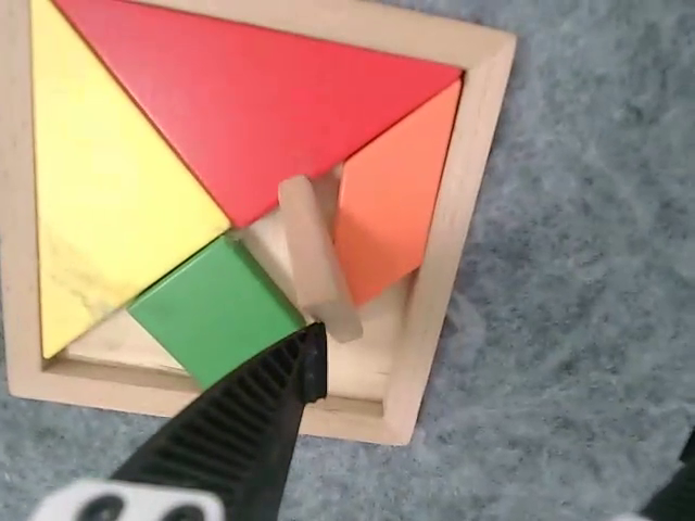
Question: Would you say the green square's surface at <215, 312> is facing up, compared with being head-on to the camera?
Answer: no

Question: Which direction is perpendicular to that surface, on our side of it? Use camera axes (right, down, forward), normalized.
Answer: (0.02, 0.33, -0.94)

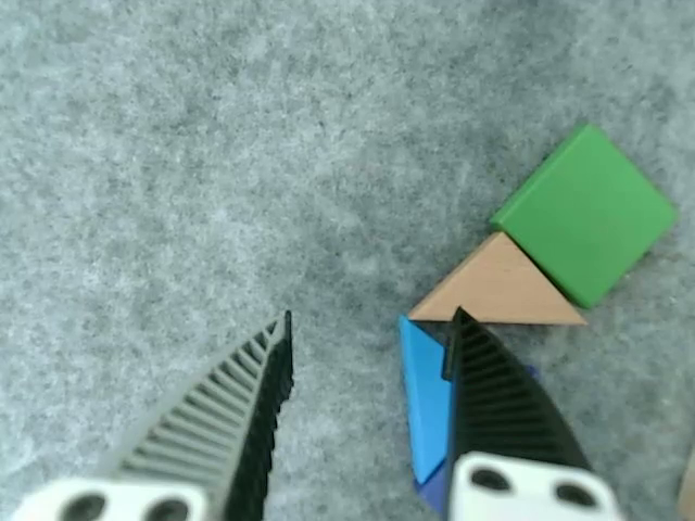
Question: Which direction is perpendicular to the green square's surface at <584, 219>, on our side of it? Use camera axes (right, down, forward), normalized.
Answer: (-0.02, 0.11, -0.99)

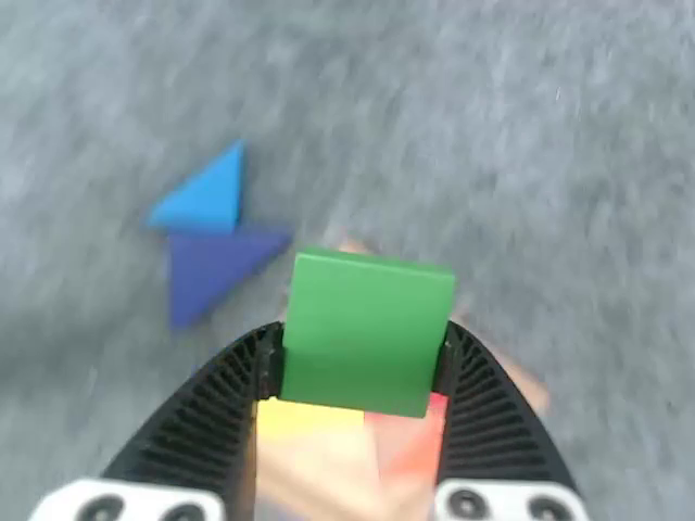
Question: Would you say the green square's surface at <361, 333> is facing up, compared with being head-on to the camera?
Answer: no

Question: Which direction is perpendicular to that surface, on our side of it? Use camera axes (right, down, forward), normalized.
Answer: (0.01, 0.21, -0.98)

